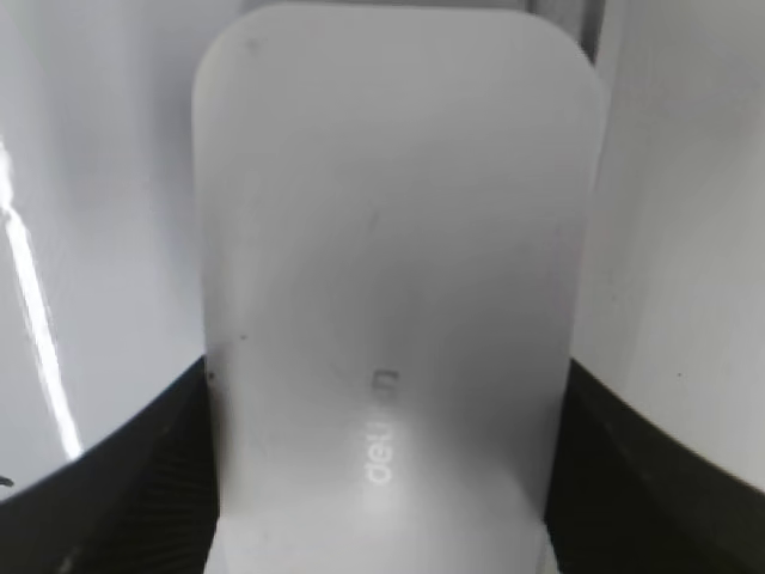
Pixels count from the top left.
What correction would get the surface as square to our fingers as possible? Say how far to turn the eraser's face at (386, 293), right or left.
turn it 4° right
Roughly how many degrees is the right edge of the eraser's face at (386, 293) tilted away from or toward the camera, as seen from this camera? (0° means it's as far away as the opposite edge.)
2° toward
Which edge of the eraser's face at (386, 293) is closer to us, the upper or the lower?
upper
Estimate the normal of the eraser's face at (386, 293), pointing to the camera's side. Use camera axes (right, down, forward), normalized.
[-0.05, 0.34, -0.94]
